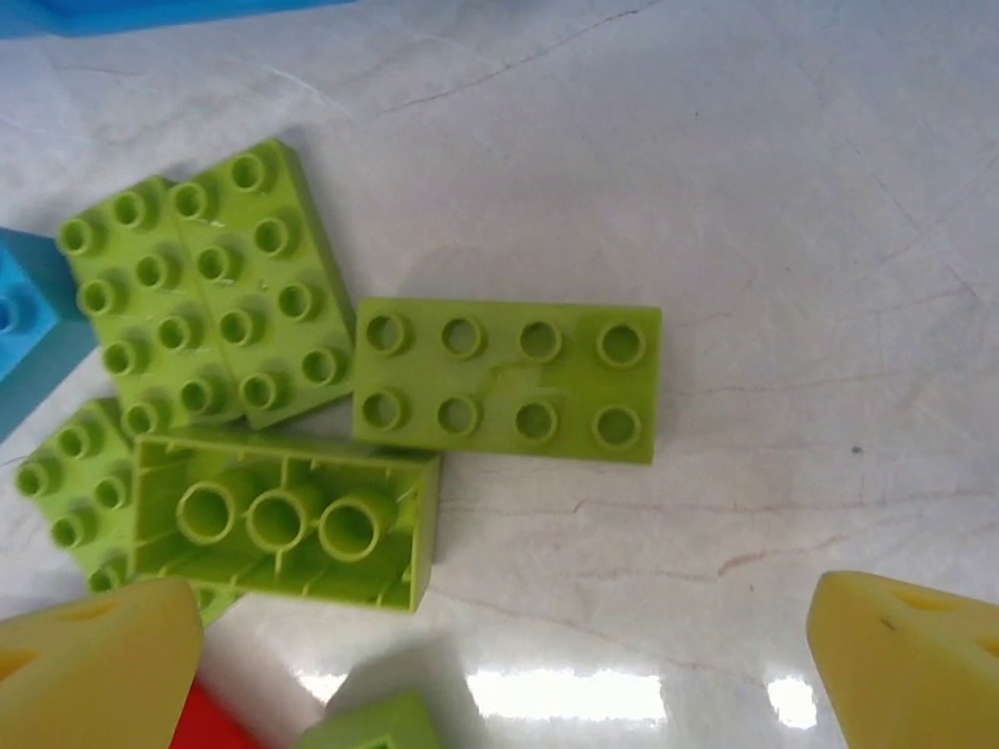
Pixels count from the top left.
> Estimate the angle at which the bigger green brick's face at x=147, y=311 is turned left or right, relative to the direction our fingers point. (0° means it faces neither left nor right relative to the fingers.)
left by 11 degrees
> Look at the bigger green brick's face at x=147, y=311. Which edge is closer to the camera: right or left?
right
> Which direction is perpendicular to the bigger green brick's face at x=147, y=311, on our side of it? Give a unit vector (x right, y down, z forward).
x=-0.17, y=0.02, z=-0.99
